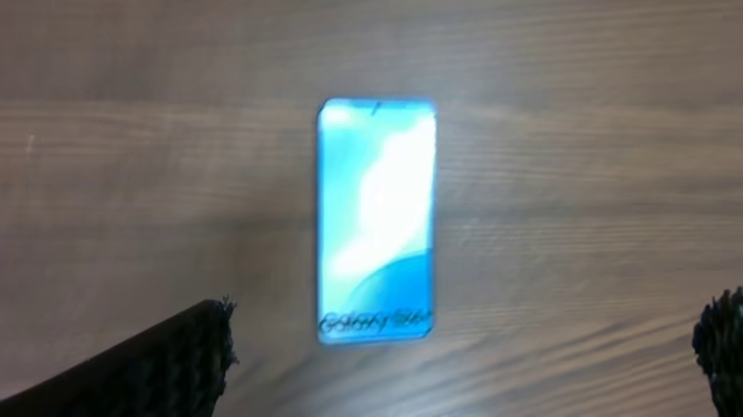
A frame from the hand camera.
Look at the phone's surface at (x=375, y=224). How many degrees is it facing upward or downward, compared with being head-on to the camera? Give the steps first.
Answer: Normal (right, down, forward): x=0.06, y=0.02, z=-1.00
Result: 3° downward.
